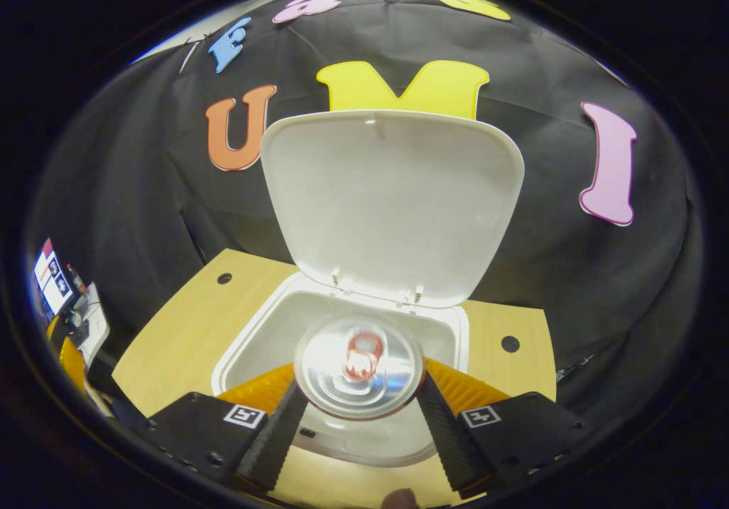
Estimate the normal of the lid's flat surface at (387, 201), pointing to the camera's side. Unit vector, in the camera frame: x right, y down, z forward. (-0.33, 0.64, -0.69)
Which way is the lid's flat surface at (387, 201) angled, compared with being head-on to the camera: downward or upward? downward
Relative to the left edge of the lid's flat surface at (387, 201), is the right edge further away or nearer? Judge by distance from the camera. nearer
